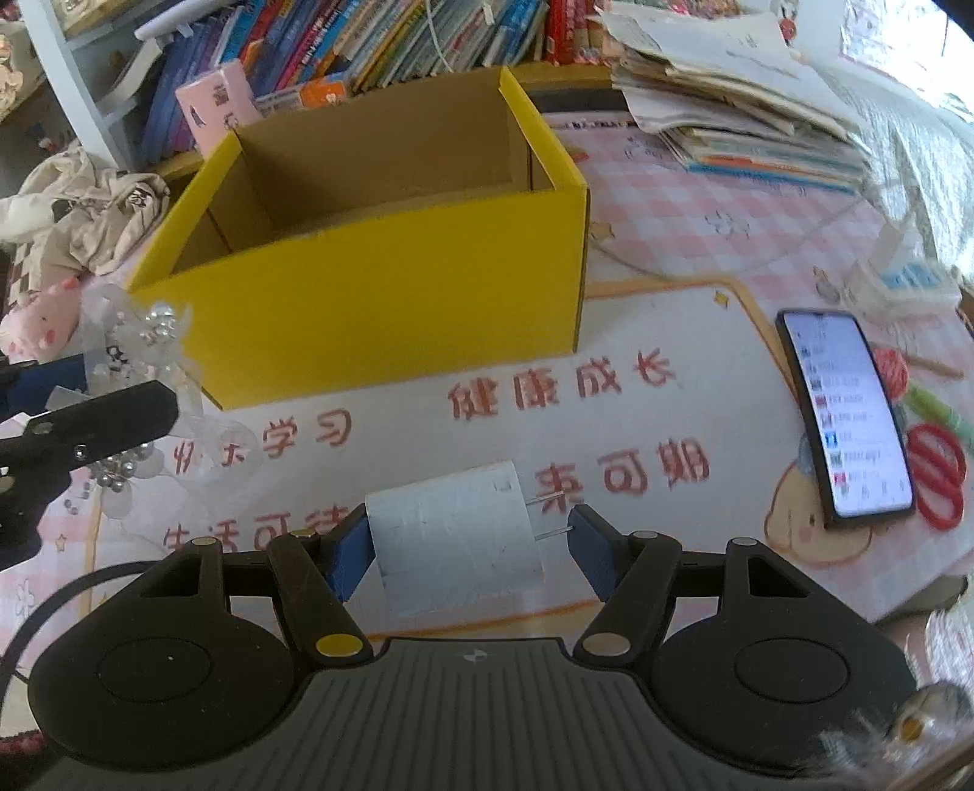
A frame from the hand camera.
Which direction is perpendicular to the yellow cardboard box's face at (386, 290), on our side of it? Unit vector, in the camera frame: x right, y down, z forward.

x=0.13, y=0.83, z=-0.54

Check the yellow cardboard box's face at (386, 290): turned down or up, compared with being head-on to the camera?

down

